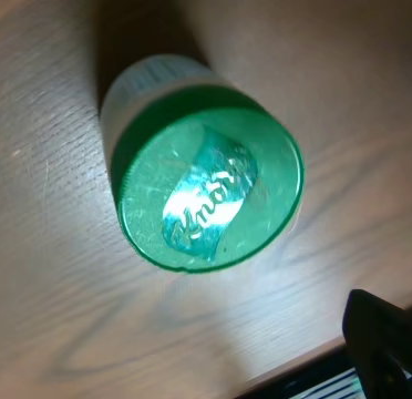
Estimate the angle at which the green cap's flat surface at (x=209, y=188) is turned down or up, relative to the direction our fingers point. 1 degree down
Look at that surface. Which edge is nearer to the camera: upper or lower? the upper edge
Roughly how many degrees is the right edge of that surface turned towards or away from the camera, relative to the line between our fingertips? 10 degrees away from the camera
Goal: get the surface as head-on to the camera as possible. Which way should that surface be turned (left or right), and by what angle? turn it 19 degrees left
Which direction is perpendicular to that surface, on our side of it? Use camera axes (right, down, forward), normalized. (0.29, 0.44, -0.85)
